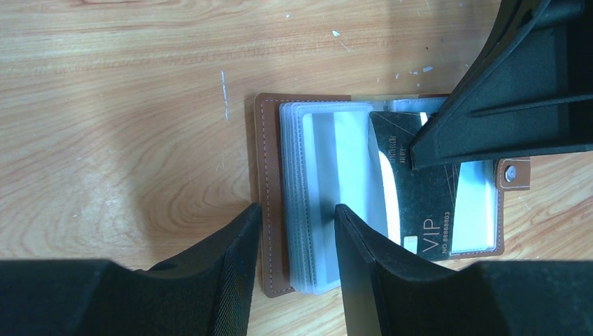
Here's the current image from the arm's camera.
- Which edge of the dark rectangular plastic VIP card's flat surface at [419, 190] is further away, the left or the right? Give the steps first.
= Normal (right, down, forward): x=0.18, y=0.06, z=-0.98
Result: The right edge
